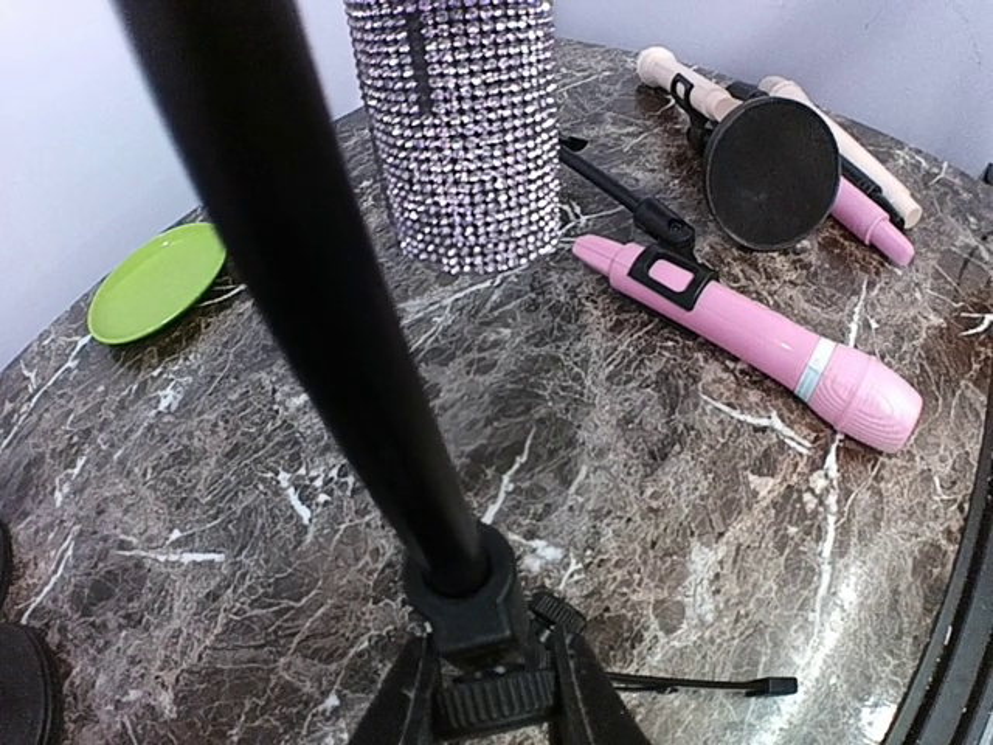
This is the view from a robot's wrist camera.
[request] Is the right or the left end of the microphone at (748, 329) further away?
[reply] The left end
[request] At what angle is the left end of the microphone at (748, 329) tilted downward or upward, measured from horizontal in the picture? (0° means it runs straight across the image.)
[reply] 30° upward
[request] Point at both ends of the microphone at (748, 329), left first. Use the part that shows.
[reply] (577, 237) and (911, 433)
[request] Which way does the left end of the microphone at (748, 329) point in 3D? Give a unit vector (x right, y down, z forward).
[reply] x=-0.69, y=-0.51, z=0.51
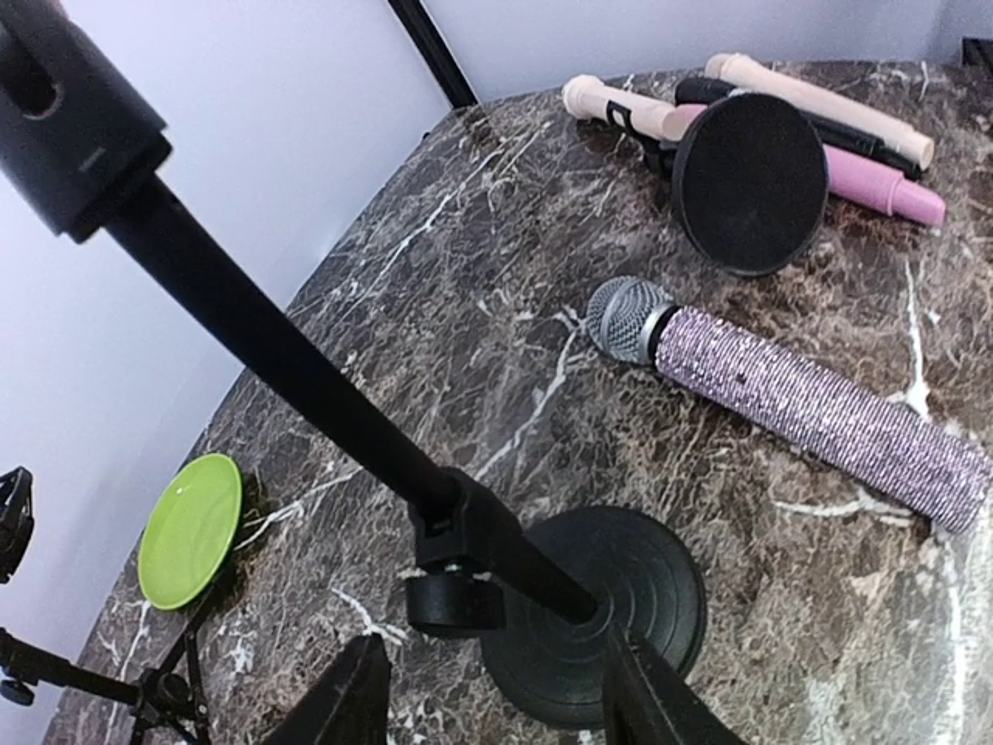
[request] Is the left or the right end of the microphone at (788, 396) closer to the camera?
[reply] The right end
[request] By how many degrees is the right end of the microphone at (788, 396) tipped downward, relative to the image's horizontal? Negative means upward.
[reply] 28
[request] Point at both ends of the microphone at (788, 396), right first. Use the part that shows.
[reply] (981, 505) and (590, 300)
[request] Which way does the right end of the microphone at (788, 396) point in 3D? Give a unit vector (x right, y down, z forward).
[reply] x=0.62, y=0.41, z=-0.67
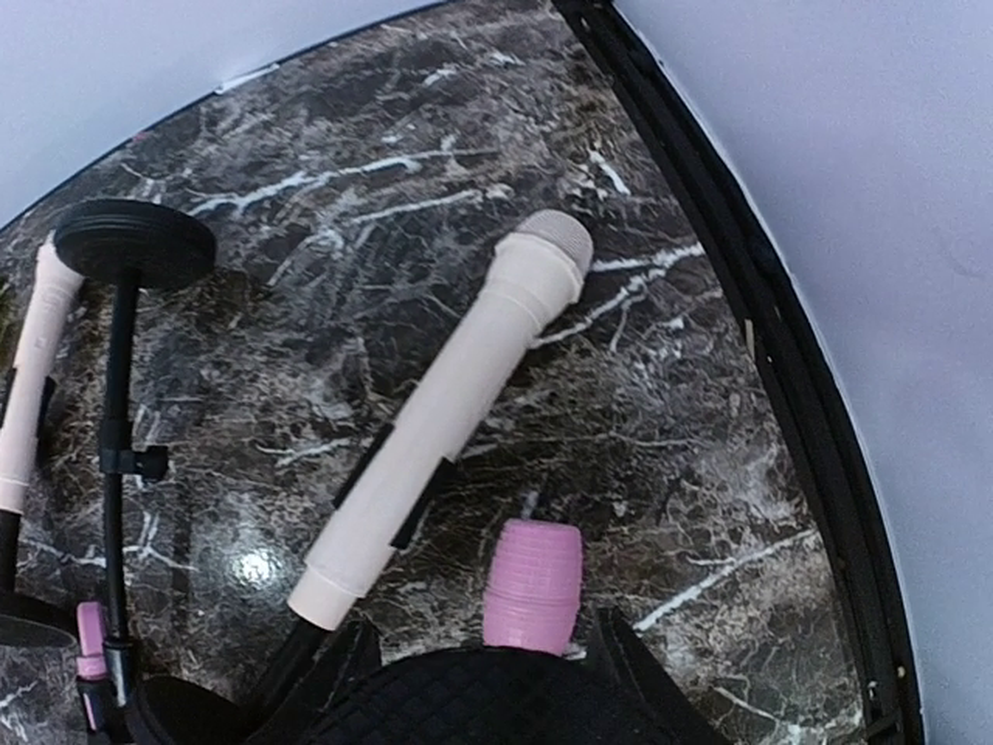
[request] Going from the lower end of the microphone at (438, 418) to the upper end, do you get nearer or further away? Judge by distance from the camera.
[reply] Further away
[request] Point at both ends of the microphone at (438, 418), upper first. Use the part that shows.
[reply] (571, 216) and (306, 620)
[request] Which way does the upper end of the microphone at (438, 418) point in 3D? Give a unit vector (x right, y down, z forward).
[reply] x=0.51, y=-0.80, z=0.33
